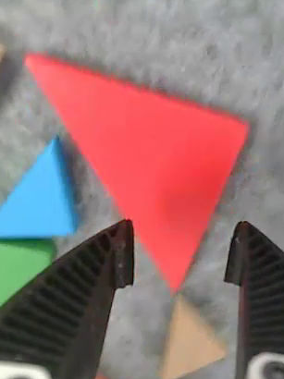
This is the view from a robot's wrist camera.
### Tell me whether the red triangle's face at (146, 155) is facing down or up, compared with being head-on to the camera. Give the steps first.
Normal (right, down, forward): [-0.04, 0.48, -0.88]
Result: down

